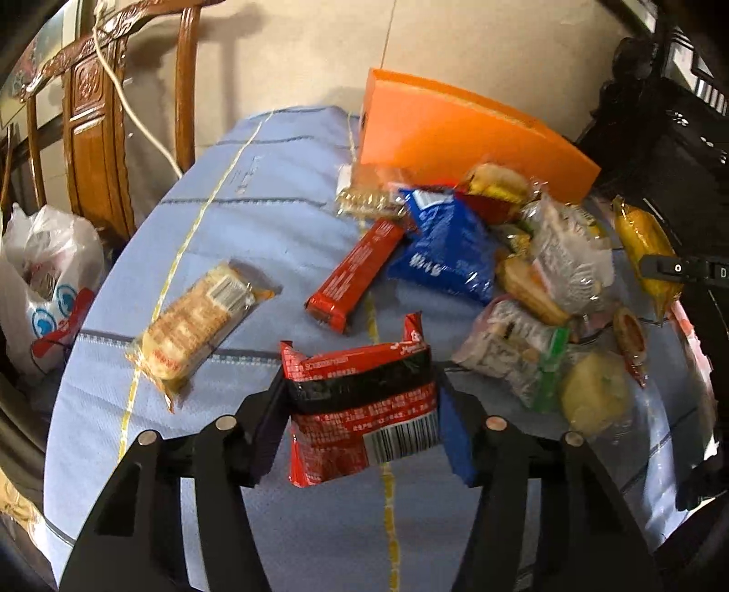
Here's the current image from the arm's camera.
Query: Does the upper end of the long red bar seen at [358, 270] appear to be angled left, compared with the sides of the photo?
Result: no
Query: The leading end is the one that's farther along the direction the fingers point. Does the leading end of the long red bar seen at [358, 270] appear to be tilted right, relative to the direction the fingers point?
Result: yes
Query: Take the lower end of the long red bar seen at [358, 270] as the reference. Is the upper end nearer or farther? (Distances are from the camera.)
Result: farther
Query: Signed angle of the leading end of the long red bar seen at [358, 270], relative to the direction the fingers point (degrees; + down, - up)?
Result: -34
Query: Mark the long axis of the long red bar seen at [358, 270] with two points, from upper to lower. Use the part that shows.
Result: [396, 219] and [321, 322]
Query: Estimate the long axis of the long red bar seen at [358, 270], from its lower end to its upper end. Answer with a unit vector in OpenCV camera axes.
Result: x=0.43, y=-0.66, z=0.61
